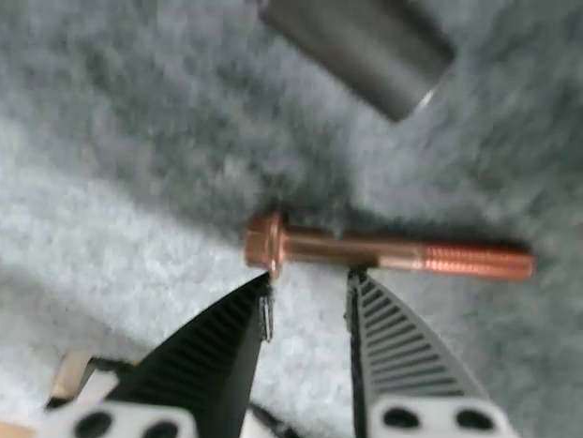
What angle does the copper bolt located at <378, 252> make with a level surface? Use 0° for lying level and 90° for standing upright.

1 degree

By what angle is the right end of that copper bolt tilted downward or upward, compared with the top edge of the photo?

5 degrees down

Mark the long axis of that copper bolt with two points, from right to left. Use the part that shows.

<534, 266> and <244, 241>

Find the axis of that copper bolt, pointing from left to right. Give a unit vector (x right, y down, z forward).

[0.98, 0.07, -0.17]

